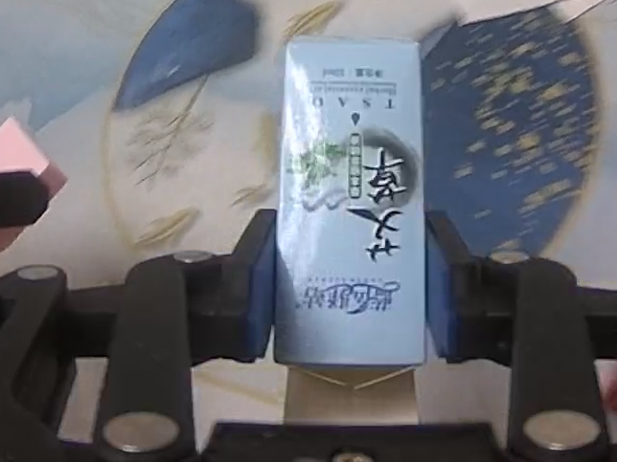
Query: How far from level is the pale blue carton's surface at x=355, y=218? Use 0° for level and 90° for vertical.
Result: 17 deg
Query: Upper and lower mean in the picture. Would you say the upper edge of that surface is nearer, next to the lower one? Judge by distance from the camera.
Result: No
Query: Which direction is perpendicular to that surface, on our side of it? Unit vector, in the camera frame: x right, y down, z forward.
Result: [-0.03, -0.18, -0.98]
